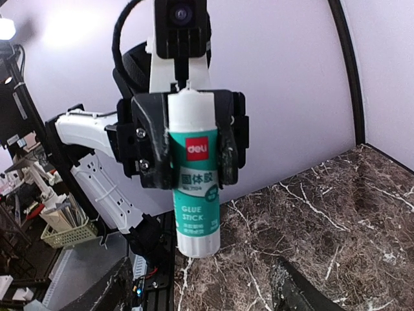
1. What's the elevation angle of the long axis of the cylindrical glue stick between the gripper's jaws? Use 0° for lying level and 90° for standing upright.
67 deg
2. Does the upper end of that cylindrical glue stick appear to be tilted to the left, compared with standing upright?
no
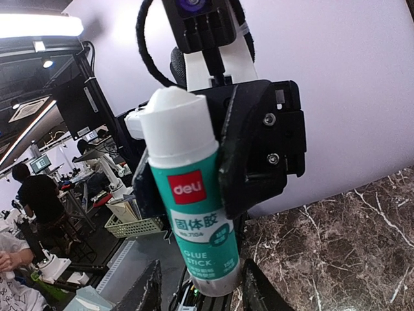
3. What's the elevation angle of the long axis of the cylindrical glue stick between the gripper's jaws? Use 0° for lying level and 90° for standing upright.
78 deg
